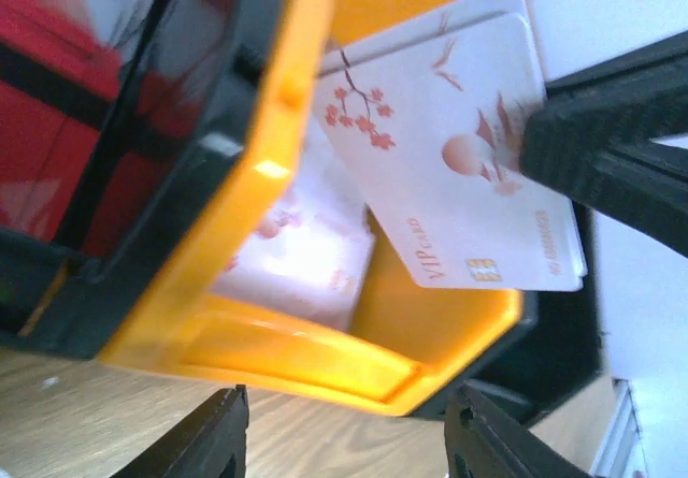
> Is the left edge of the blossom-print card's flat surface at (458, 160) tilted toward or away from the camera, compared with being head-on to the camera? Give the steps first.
Normal (right, down, forward): [-0.36, 0.74, -0.57]
Result: away from the camera
